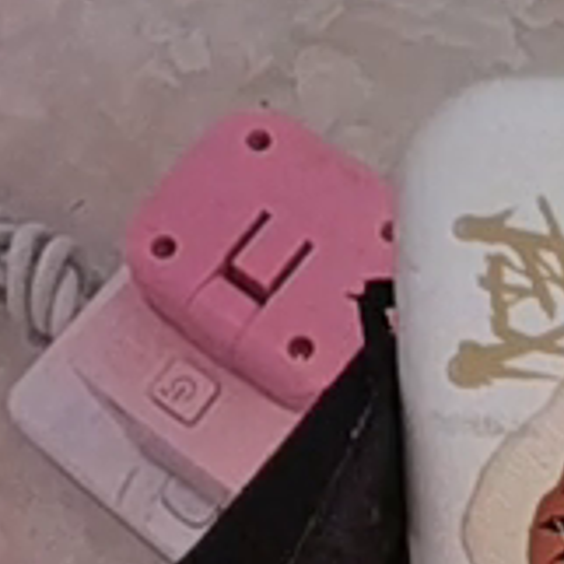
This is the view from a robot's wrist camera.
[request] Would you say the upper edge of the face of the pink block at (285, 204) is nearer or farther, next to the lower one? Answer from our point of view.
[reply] farther
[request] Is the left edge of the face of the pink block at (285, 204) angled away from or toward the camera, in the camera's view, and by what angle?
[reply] away from the camera by 8°
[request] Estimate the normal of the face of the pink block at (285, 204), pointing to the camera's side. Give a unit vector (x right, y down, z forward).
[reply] (-0.13, -0.38, -0.91)
